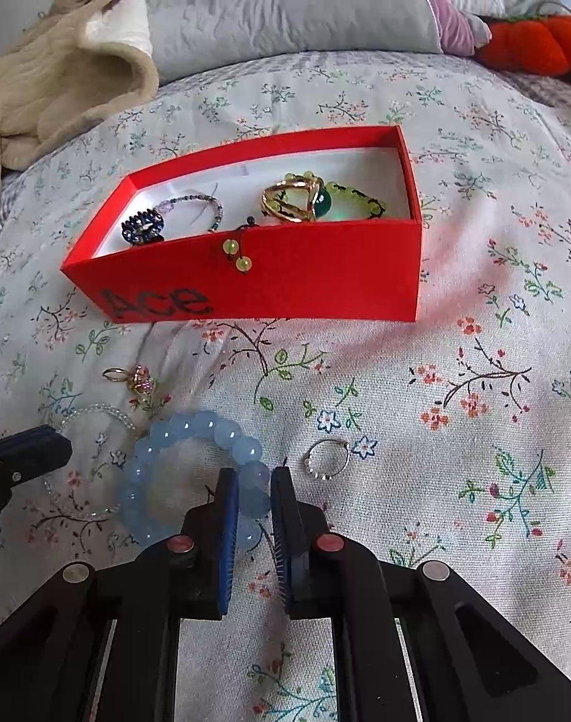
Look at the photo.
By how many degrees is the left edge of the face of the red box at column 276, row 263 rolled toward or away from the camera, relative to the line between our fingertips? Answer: Away by 12 degrees
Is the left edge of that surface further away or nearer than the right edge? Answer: Further away
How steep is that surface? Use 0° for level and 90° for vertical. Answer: 89 degrees
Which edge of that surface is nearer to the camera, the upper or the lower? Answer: Upper
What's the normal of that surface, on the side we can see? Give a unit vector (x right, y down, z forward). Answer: [-0.18, 0.88, -0.45]
